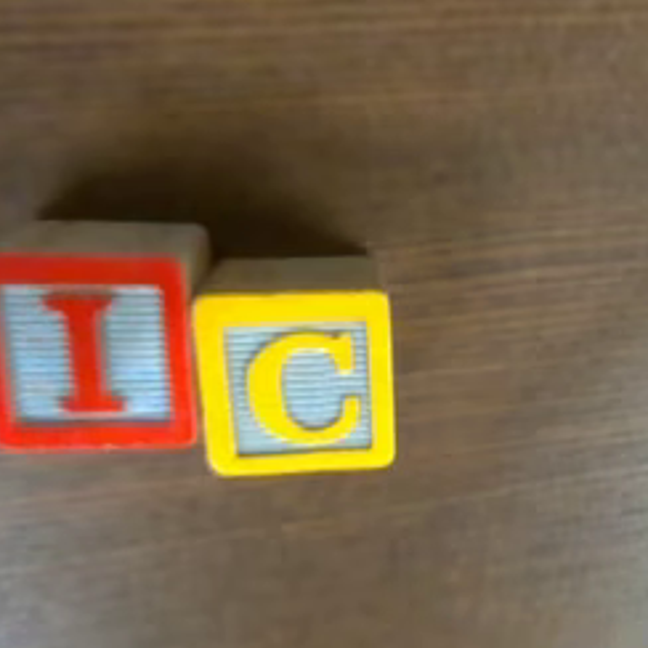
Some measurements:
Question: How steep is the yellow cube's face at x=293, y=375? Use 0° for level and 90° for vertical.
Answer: 2°

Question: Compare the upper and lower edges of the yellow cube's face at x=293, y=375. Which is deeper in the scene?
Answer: lower

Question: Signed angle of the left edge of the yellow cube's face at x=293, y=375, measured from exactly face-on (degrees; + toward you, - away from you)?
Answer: -3

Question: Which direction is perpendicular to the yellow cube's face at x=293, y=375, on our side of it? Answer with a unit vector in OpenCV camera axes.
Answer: [-0.02, 0.28, -0.96]

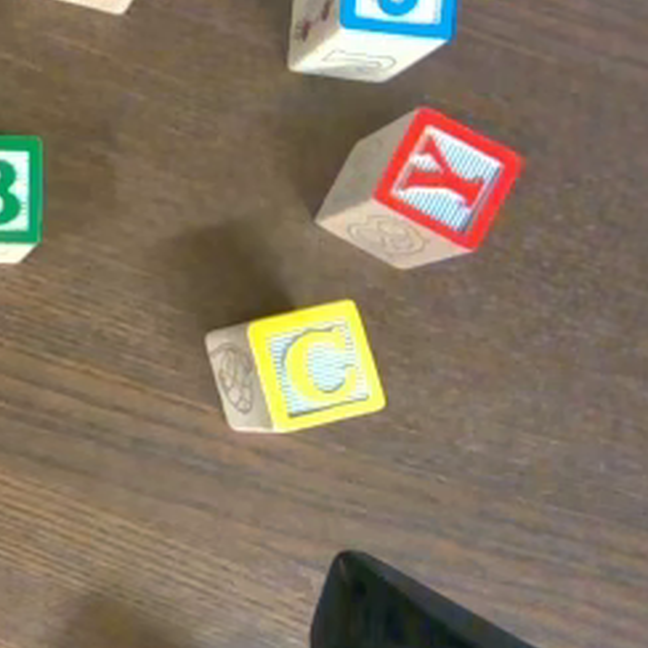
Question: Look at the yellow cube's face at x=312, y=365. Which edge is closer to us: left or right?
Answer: left

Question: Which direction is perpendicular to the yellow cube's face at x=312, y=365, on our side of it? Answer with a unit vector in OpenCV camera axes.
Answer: [0.44, -0.10, -0.89]

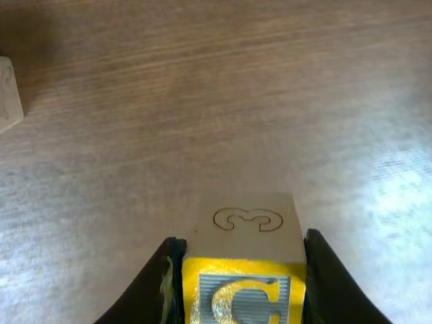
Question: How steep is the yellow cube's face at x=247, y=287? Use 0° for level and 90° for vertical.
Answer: 8°

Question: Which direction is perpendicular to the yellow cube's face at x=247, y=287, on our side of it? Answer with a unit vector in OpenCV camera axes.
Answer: [-0.08, 0.36, -0.93]

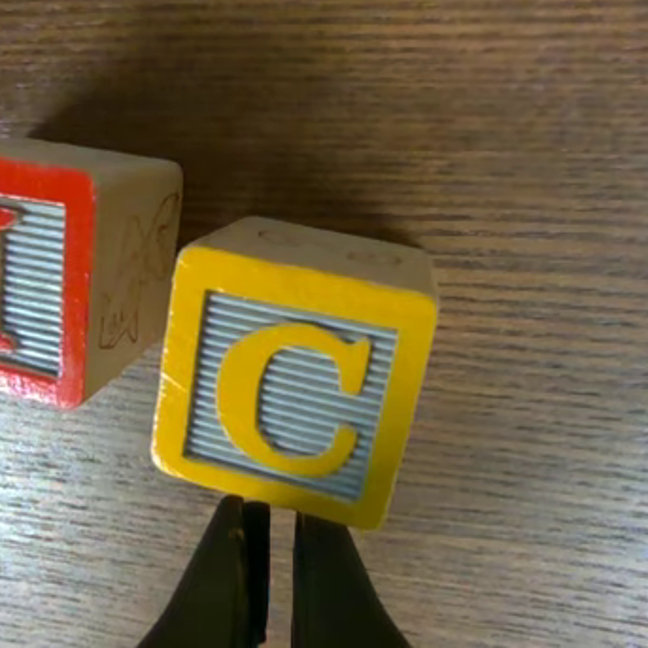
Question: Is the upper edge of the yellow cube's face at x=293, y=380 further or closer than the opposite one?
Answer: closer

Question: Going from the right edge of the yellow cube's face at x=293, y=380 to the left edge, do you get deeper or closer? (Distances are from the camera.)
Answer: deeper

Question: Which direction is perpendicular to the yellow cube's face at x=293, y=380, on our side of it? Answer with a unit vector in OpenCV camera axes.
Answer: [-0.12, 0.27, -0.96]

